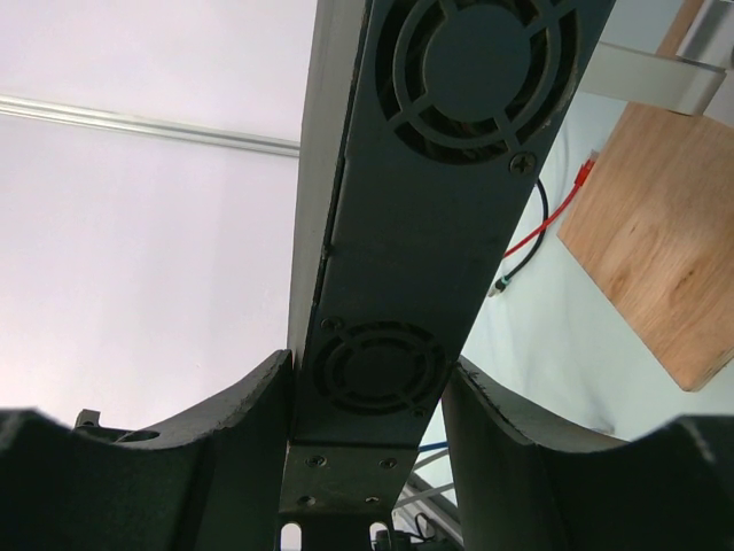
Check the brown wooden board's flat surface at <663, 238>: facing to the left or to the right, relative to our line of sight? to the left
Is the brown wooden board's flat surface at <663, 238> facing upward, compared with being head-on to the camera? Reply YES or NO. YES
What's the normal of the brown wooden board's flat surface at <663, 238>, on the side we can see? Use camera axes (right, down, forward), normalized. x=-0.97, y=-0.09, z=-0.23
